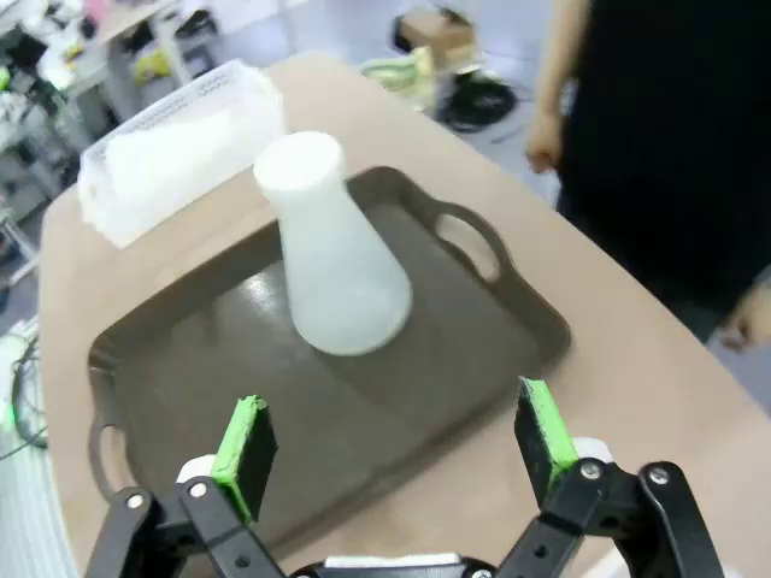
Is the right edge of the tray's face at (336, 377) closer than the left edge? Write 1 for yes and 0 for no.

1

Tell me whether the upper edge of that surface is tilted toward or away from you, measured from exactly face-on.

away

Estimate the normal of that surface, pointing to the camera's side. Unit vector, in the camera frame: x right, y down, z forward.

[-0.16, -0.54, -0.83]

